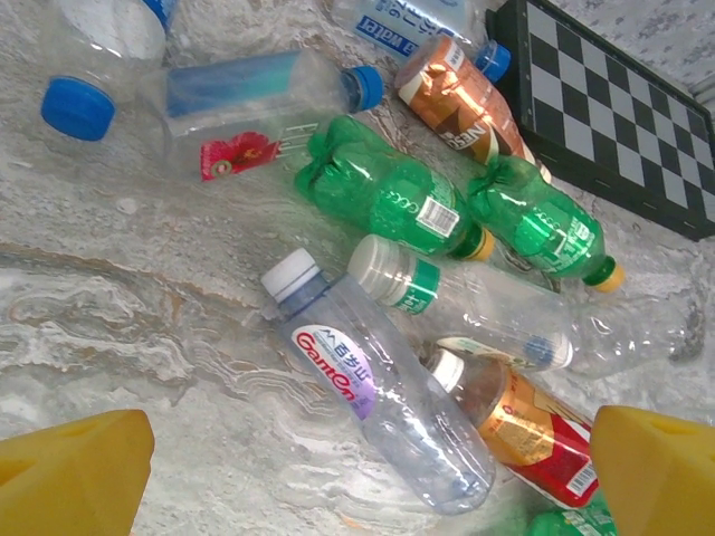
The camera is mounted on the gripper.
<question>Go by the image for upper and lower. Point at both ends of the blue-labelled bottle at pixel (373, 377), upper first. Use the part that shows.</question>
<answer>(278, 264) and (480, 504)</answer>
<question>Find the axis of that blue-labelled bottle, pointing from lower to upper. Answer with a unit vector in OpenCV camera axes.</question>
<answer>(-0.63, -0.77, -0.11)</answer>
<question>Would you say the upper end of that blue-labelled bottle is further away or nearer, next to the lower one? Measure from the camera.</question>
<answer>nearer</answer>
